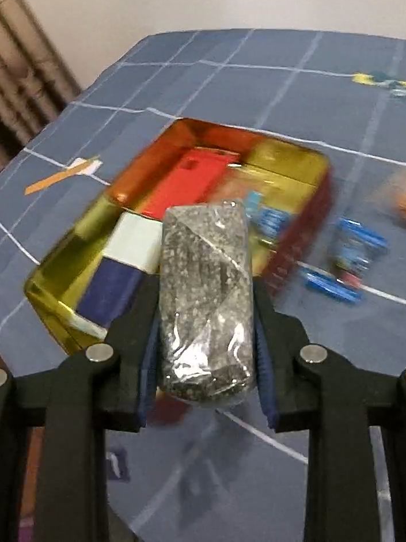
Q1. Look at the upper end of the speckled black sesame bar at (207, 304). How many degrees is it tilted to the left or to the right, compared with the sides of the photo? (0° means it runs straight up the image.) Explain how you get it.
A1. Ends: upper (204, 200); lower (211, 407)
Result: 2° left

